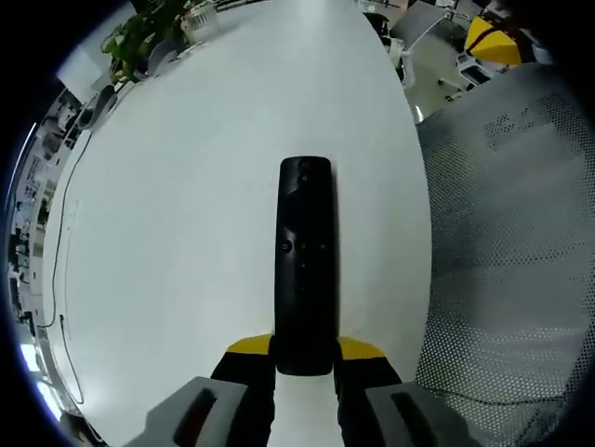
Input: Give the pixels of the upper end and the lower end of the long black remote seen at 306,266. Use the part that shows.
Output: 307,156 and 305,376
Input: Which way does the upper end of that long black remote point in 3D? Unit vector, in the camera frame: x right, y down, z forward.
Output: x=0.02, y=-0.97, z=0.26
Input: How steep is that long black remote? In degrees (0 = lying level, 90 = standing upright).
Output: 1 degree
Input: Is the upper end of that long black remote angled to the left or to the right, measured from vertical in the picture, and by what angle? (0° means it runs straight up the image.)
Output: Right by 1 degree
